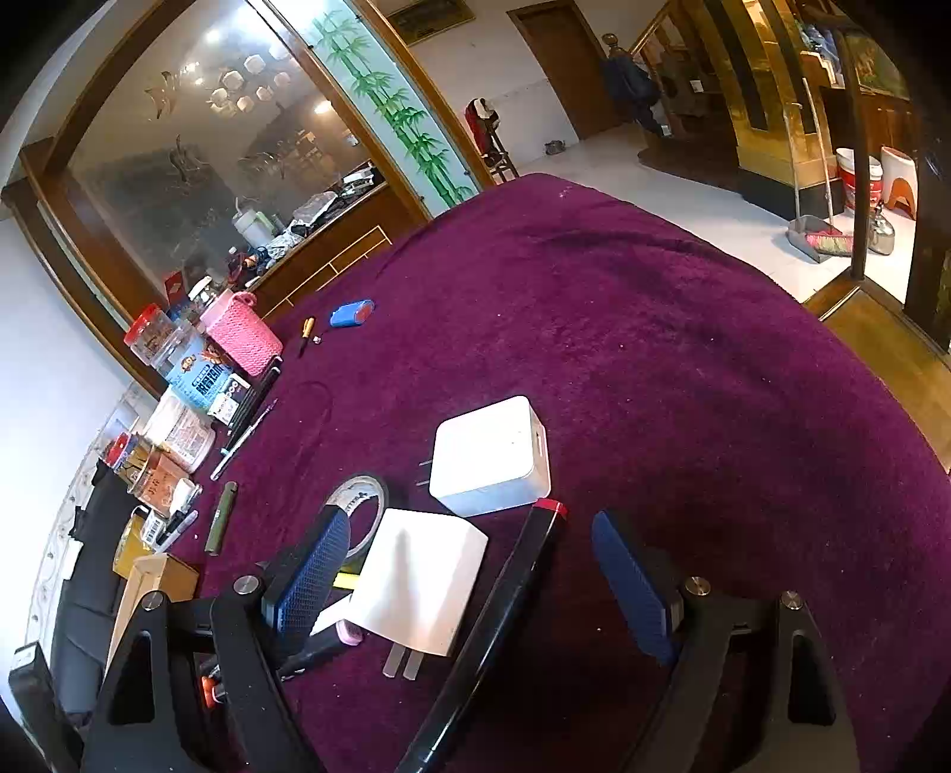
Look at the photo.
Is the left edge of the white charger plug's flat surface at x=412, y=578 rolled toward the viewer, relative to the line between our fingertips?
No.

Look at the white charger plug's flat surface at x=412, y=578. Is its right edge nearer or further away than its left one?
Nearer.

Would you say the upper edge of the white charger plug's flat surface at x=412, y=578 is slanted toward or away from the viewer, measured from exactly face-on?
Away.

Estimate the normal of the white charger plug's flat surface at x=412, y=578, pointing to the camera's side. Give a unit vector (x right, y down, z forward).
[-0.47, -0.65, -0.60]

